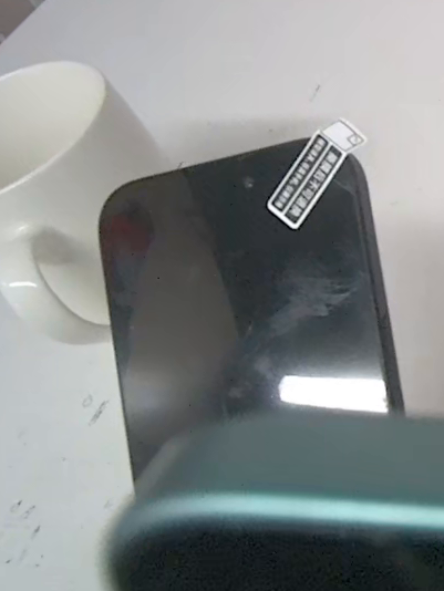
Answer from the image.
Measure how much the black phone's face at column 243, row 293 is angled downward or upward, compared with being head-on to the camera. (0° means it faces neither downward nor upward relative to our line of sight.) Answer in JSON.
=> {"direction": "up", "degrees": 6}
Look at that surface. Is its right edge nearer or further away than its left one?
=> Nearer.
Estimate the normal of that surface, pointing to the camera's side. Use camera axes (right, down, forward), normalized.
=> x=-0.58, y=-0.09, z=-0.81
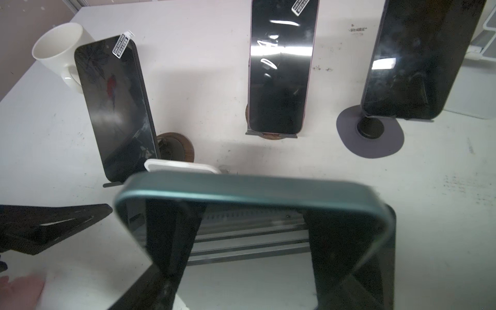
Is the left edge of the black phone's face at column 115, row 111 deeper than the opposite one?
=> Yes.
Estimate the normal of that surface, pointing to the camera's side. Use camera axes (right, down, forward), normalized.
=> x=-0.09, y=0.16, z=-0.98
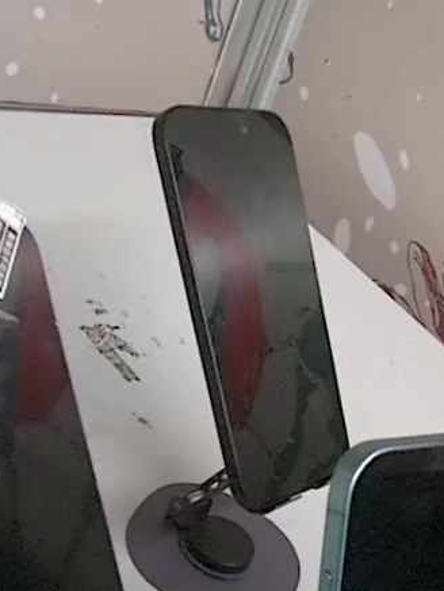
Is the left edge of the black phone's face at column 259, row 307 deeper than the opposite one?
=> No.
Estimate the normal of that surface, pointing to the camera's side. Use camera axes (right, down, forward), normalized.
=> x=0.67, y=-0.15, z=-0.73
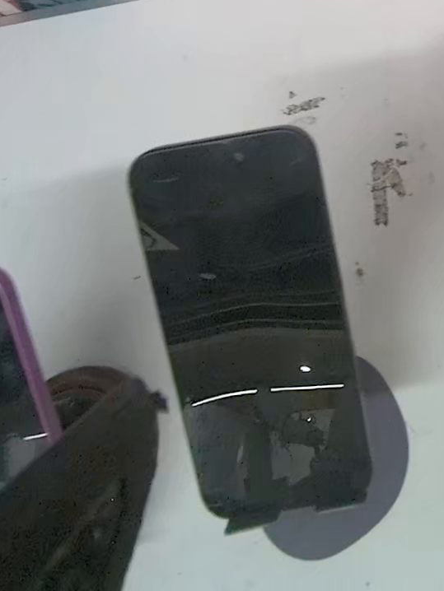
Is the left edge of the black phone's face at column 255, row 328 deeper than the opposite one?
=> Yes.
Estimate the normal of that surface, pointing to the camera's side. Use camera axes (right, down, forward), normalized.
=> x=-0.31, y=0.45, z=-0.84
